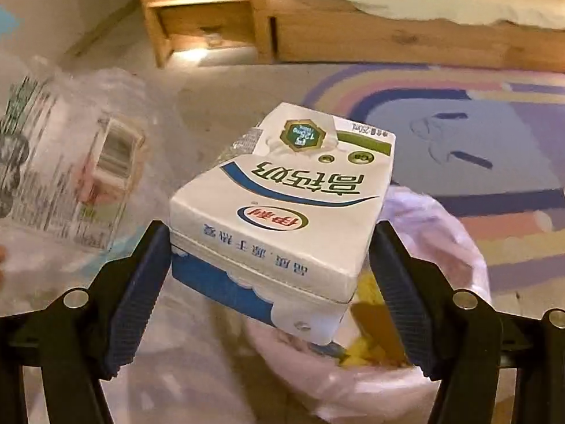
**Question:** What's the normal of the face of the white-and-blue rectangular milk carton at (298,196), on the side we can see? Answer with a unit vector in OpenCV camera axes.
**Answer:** [0.13, -0.80, -0.59]

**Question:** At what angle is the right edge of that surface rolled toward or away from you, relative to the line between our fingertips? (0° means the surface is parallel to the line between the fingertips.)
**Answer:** Away by 6°.

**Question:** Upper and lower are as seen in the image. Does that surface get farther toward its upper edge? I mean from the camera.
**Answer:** Yes.

